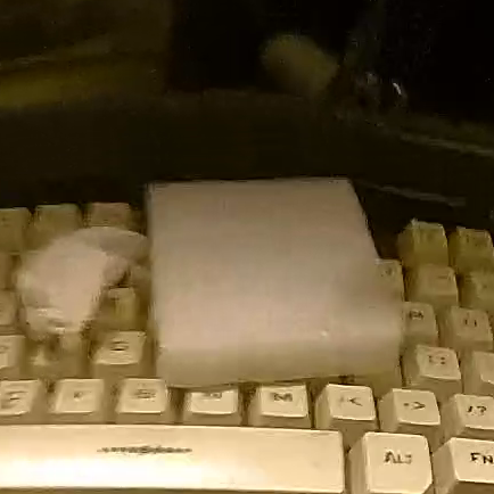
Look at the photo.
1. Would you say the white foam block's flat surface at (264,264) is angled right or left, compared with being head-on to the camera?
right
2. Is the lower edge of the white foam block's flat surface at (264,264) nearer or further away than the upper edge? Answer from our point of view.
nearer
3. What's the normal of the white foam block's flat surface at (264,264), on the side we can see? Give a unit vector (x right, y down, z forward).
(0.08, -0.72, -0.69)
